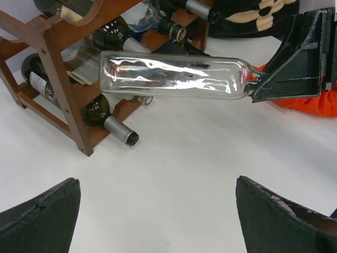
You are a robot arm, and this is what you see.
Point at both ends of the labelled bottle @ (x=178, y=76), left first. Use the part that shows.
(x=99, y=72) and (x=259, y=81)
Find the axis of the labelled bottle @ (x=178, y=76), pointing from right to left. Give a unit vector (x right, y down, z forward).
(-1.00, -0.05, -0.07)
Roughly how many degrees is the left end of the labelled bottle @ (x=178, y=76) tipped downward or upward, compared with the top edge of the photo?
3° up.
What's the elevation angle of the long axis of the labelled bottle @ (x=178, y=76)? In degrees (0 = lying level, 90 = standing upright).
3°.
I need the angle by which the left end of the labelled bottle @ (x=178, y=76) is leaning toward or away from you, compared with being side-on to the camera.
6° toward.
